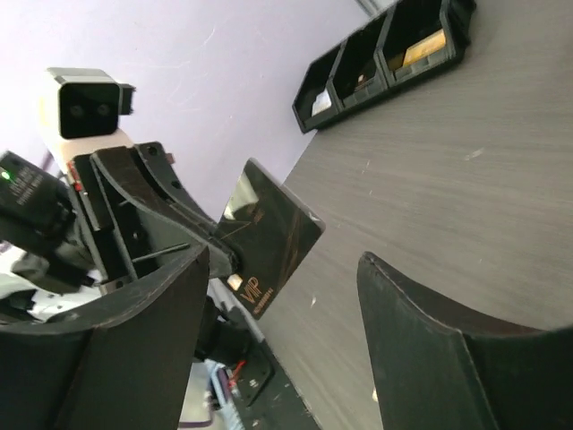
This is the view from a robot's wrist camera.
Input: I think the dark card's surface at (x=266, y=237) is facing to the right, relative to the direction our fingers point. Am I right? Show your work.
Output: Normal (right, down, forward): x=-0.54, y=0.26, z=-0.80
Fingers: x=0.01, y=-0.77, z=0.64
Result: nope
